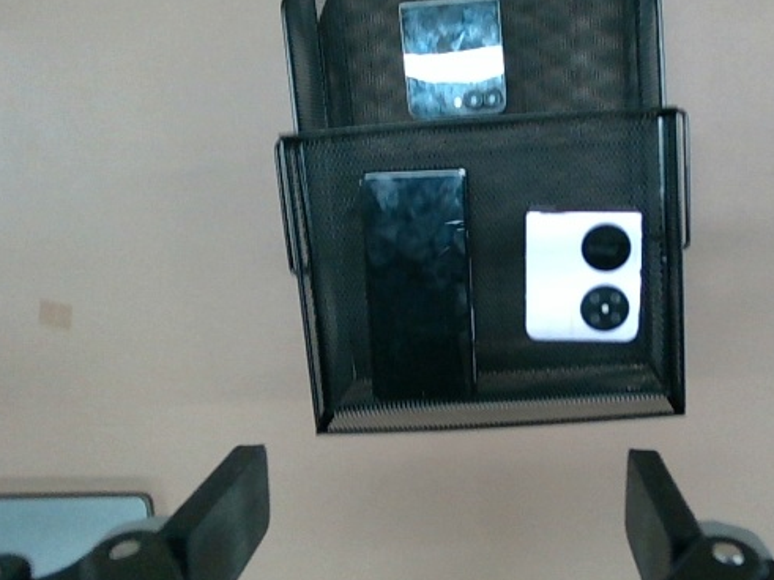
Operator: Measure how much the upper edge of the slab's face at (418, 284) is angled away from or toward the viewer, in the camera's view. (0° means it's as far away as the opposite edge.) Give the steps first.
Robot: Normal (right, down, forward): x=-0.20, y=0.25, z=-0.95
Result: toward by 14°
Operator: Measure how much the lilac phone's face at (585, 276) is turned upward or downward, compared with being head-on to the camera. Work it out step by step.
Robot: Normal (right, down, forward): x=-0.28, y=0.21, z=-0.94
Result: down by 11°
